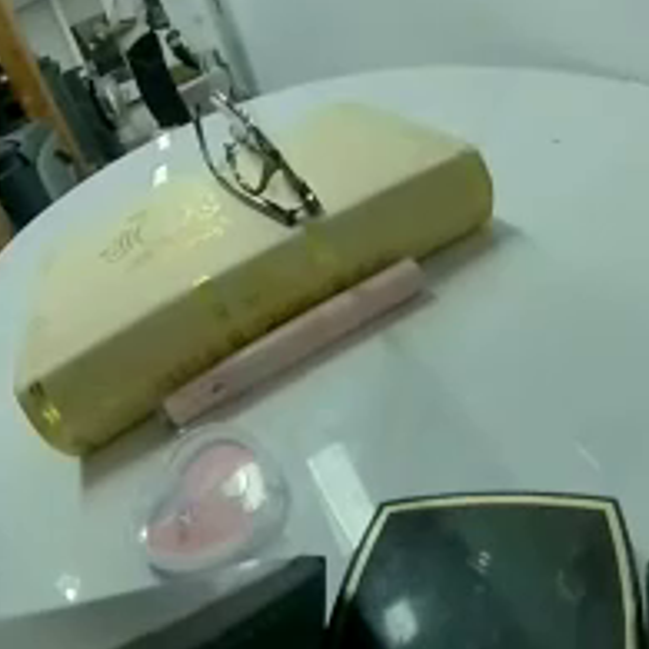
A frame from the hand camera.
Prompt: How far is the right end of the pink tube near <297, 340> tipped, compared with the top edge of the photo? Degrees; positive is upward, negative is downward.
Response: 29

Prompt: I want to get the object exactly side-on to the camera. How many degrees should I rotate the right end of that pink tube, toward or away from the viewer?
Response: turn it 1 deg toward the viewer

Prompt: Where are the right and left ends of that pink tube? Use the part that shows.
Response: <422, 271> and <166, 415>

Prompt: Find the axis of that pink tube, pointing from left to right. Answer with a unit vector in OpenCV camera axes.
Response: x=0.87, y=-0.49, z=0.07

